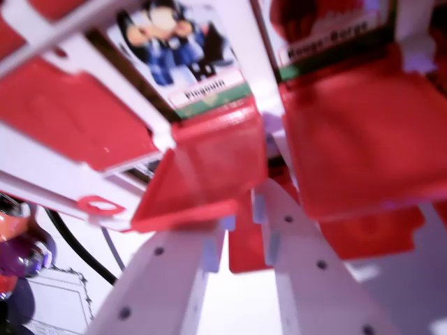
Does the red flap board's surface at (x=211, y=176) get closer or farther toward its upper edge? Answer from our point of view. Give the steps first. Normal (right, down, forward): x=-0.37, y=-0.65, z=-0.66
Result: farther
